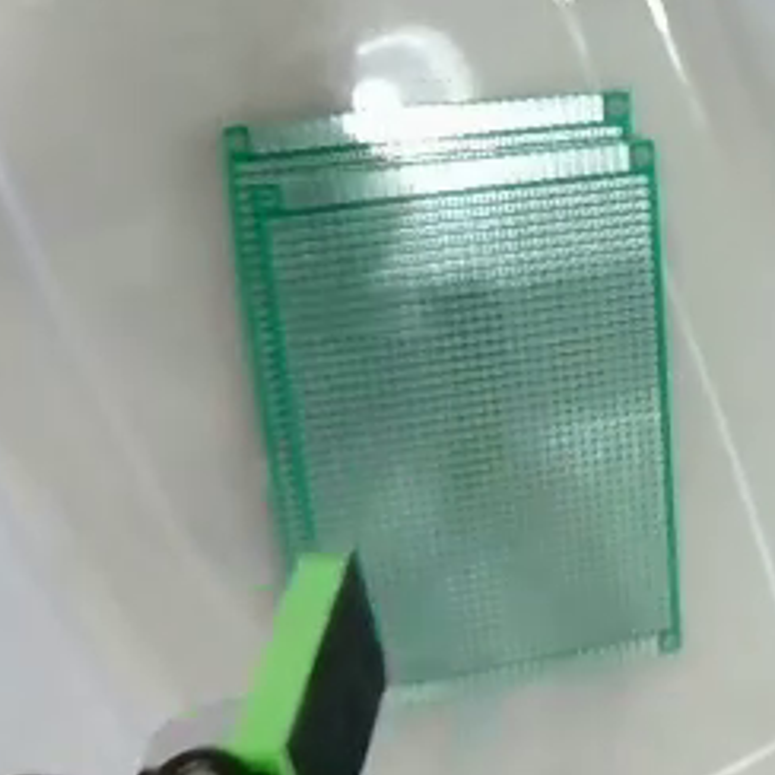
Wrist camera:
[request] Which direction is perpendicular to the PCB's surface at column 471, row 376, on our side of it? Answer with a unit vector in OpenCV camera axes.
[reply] x=0.09, y=0.32, z=-0.94
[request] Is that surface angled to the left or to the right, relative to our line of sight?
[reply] to the right
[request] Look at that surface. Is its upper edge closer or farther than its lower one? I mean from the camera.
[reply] closer
